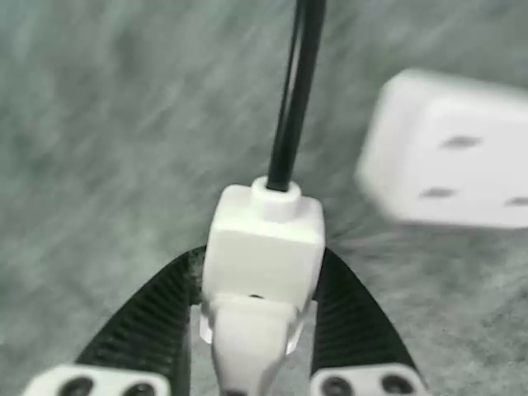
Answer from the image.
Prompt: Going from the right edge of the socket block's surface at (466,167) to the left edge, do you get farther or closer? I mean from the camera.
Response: closer

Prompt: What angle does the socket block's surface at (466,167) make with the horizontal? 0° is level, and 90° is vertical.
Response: 7 deg

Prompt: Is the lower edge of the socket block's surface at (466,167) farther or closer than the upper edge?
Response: farther

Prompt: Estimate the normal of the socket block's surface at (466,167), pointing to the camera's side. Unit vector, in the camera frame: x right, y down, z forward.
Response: [0.08, 0.49, -0.87]

